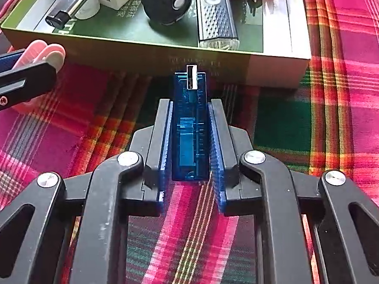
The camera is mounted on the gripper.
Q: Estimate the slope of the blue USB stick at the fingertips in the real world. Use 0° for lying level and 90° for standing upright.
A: 9 degrees
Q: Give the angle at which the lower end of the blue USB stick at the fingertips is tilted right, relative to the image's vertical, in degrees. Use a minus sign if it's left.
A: -1
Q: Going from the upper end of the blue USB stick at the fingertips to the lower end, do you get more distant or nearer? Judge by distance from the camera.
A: Nearer
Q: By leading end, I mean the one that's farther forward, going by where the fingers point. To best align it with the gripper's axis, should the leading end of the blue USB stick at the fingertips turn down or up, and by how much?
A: Turn it down by 42 degrees
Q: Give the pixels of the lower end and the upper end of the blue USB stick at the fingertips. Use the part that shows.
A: (190, 180) and (191, 65)
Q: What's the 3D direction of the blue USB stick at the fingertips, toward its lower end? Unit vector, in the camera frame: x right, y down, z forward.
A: x=-0.01, y=0.98, z=-0.19
